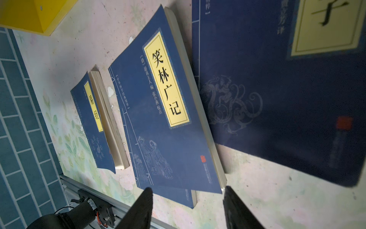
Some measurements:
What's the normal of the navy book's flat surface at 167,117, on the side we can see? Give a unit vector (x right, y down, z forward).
[-0.58, 0.25, -0.77]

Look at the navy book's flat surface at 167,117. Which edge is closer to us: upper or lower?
the upper edge

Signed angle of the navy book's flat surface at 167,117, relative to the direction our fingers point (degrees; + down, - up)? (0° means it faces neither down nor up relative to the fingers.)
-7

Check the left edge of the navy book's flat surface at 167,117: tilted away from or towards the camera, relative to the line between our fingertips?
away from the camera

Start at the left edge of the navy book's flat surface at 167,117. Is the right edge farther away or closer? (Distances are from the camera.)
closer

